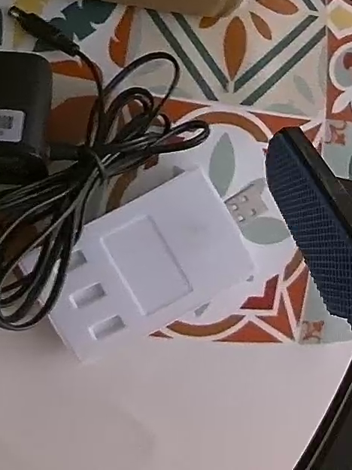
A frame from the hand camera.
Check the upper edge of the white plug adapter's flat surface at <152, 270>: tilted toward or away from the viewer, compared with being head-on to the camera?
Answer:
Toward
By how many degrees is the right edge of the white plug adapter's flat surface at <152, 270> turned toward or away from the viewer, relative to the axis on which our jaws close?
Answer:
2° away
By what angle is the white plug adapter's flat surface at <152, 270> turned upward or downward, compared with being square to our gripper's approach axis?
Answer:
37° up
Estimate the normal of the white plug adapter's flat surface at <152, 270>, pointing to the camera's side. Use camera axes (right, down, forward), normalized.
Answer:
(0.18, 0.09, -0.98)
